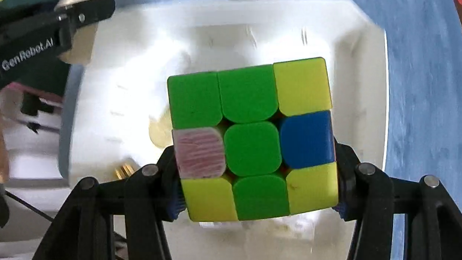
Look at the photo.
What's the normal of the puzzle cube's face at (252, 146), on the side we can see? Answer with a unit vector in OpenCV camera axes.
[-0.13, 0.14, -0.98]
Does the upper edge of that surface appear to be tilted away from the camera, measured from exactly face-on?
no
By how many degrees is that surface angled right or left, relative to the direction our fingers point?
left by 1°
